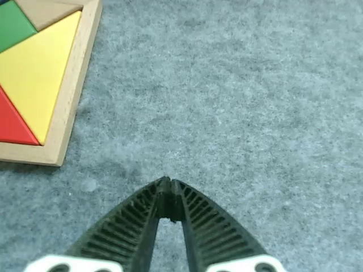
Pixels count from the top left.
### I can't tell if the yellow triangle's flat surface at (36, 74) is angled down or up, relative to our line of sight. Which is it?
Up

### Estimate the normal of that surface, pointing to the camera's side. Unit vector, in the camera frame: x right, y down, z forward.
(0.04, -0.30, -0.95)

